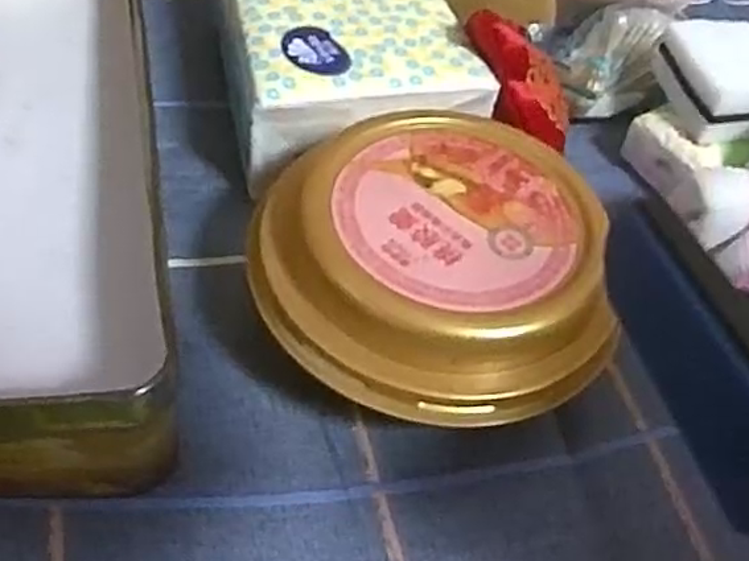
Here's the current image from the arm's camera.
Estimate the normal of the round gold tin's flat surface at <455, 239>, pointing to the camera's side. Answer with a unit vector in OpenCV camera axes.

x=0.17, y=-0.63, z=-0.76

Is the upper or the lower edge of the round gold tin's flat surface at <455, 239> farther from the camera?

The upper edge.

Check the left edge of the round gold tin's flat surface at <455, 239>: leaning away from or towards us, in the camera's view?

Towards.

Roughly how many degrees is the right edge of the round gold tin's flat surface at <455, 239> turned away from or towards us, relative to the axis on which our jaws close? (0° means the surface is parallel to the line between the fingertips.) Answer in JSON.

{"direction": "away", "degrees": 4}

